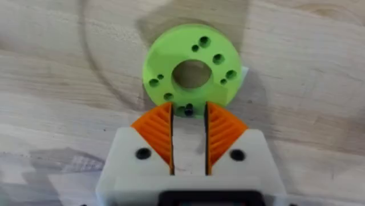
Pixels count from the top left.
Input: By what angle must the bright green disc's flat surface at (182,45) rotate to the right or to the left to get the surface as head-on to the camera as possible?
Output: turn it 2° to the right
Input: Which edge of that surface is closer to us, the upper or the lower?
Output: the upper edge
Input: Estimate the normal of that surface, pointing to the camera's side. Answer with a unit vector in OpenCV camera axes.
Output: (-0.03, 0.51, -0.86)
